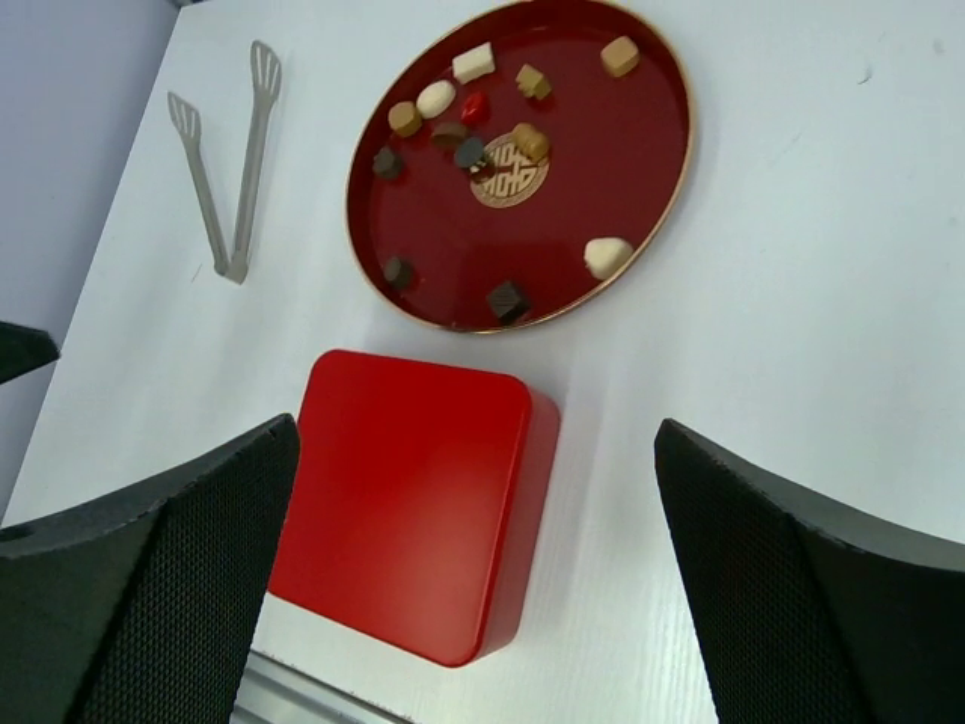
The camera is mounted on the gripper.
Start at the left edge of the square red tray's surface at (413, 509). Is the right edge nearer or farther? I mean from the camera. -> nearer
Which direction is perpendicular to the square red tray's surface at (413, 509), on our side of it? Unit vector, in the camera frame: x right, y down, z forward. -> x=-0.40, y=-0.24, z=-0.88
